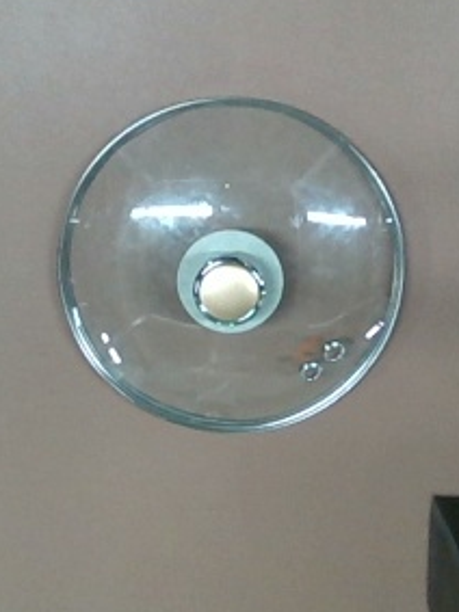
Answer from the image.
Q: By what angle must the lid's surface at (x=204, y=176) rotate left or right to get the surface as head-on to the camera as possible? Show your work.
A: Normal (right, down, forward): (-0.03, 0.27, -0.96)
Result: turn it right by 3 degrees
